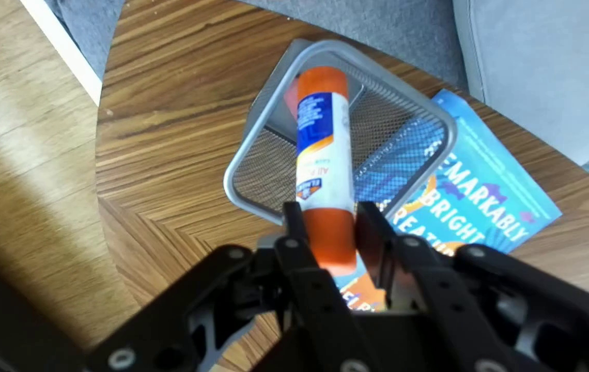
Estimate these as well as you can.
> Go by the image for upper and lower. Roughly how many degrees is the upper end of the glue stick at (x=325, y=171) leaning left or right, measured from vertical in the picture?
left by 4°
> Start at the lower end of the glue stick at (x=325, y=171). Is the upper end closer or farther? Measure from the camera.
farther
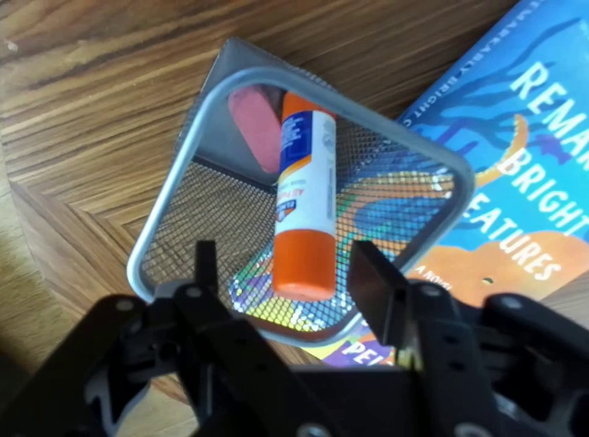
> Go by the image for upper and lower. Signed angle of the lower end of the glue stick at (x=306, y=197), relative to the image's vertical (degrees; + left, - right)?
2
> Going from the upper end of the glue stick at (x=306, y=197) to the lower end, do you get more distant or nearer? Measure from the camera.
nearer
